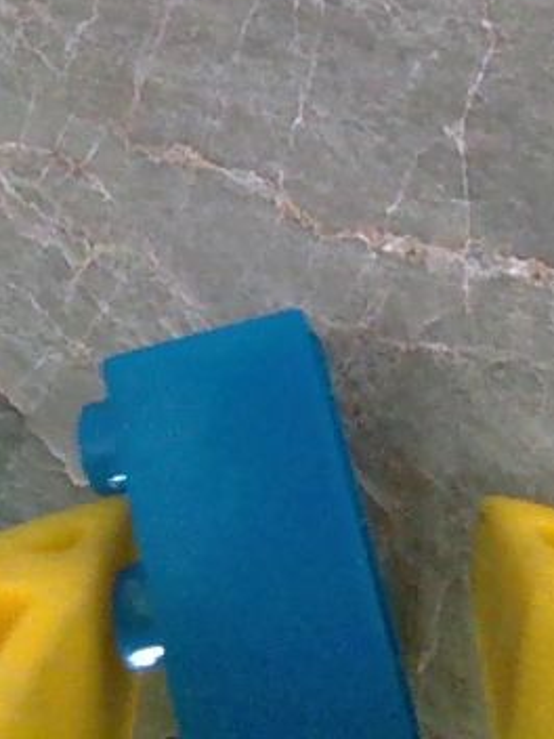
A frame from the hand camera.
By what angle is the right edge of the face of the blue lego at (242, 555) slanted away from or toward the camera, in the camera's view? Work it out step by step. Normal (right, down, forward): (-0.09, -0.06, -0.99)
Result: toward by 7°
